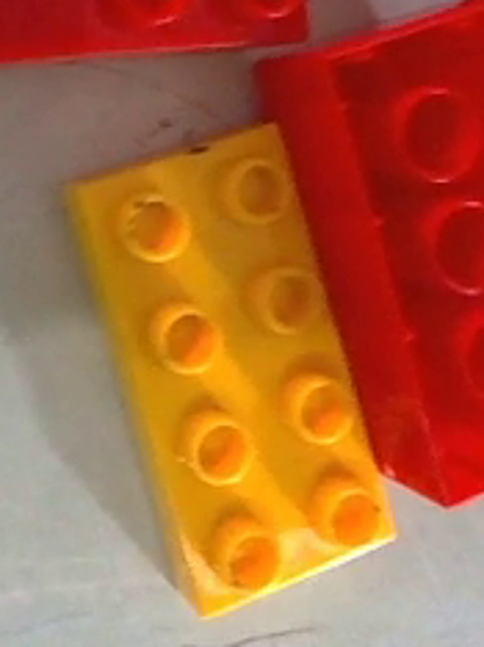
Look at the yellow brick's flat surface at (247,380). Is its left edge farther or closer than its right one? Closer.
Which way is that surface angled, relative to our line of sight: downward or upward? Downward.
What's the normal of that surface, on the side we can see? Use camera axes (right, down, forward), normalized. [0.41, 0.18, -0.90]
